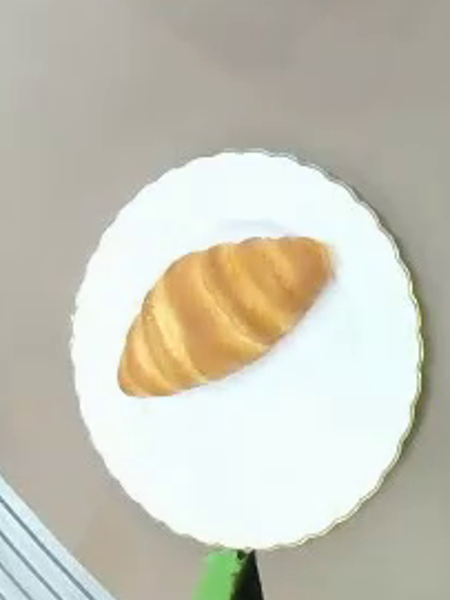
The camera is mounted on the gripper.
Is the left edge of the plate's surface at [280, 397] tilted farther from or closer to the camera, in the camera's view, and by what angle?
25° farther
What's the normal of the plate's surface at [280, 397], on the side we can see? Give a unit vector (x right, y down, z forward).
(-0.48, -0.05, -0.87)
